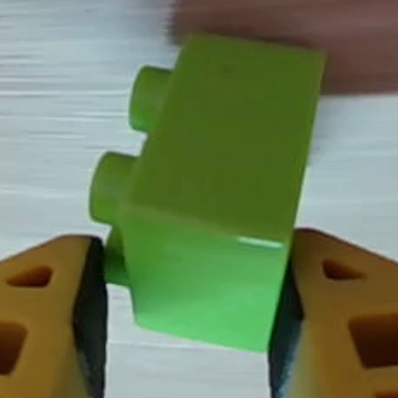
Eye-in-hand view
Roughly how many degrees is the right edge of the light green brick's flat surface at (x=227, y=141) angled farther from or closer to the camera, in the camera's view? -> farther by 5°
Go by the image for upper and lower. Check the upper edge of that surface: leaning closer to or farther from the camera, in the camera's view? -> farther
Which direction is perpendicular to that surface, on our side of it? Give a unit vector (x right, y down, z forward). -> (0.04, -0.56, -0.83)
